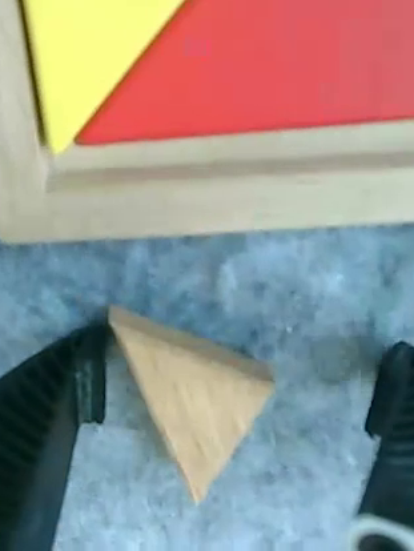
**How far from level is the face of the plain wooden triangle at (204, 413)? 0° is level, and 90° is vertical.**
6 degrees

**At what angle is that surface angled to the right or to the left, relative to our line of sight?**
To the right by 2 degrees

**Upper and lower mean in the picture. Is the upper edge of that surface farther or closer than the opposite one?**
Closer

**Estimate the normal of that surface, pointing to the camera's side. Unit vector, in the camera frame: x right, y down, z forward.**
x=0.05, y=0.38, z=-0.93

